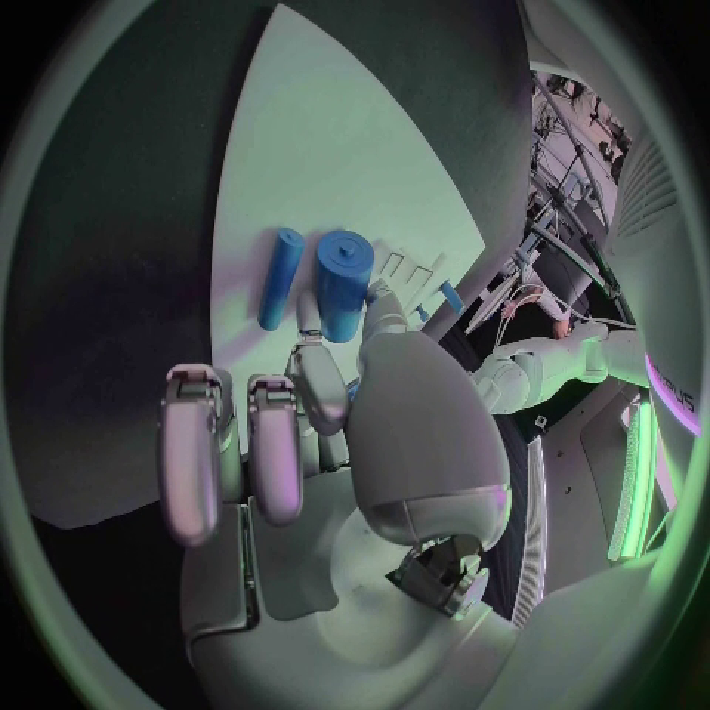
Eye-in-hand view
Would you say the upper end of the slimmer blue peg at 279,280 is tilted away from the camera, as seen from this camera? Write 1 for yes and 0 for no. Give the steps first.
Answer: Ends: upper 293,230; lower 267,330
Axis, lower to upper (right, down, forward): x=0.49, y=-0.61, z=-0.63
Result: 0
